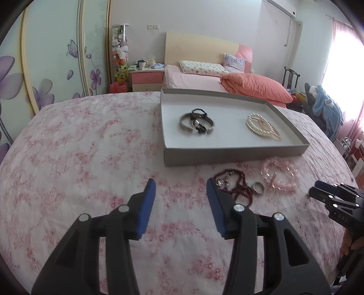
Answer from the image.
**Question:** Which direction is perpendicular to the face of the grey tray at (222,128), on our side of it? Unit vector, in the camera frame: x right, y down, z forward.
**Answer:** (0.10, -0.70, -0.70)

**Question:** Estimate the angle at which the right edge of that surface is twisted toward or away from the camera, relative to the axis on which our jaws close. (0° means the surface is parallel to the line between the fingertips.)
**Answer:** 5 degrees away

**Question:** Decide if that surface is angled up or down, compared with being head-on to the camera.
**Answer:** up

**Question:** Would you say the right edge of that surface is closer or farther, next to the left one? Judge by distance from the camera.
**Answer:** farther

